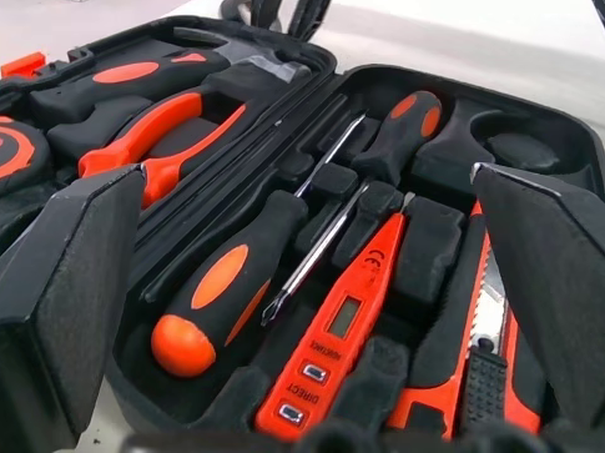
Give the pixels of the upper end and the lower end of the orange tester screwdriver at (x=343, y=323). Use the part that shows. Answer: (x=403, y=214) and (x=277, y=443)
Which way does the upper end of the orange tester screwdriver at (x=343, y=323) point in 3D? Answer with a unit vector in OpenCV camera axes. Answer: (0.45, -0.57, 0.69)
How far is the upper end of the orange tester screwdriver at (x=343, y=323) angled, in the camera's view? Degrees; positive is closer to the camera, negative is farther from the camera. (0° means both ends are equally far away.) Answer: -40
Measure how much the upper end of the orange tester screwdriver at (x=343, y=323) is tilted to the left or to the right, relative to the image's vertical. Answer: 29 degrees to the right
